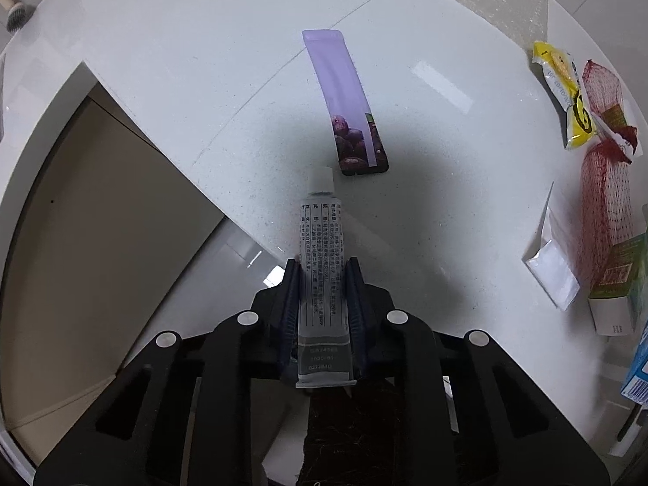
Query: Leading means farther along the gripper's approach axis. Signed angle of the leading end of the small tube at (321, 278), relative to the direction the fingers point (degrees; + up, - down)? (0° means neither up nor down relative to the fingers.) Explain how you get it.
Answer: Ends: upper (321, 167); lower (322, 387)
Axis, lower to upper (right, down, forward): x=-0.01, y=-0.99, z=0.17
Fingers: x=-0.02, y=-0.39, z=0.92
Result: 57
